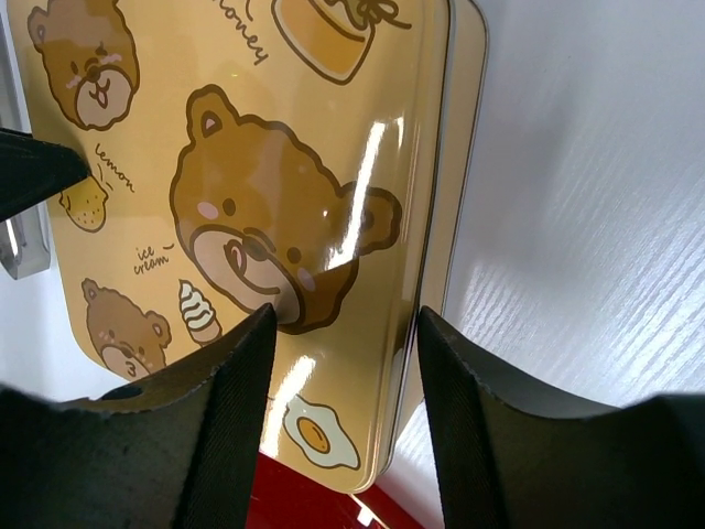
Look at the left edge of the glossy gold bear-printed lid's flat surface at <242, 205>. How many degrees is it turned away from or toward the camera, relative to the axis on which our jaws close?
28 deg away
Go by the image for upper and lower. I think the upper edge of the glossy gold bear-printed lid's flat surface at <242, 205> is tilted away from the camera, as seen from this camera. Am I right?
no
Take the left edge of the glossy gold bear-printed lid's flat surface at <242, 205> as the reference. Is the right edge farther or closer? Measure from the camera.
closer
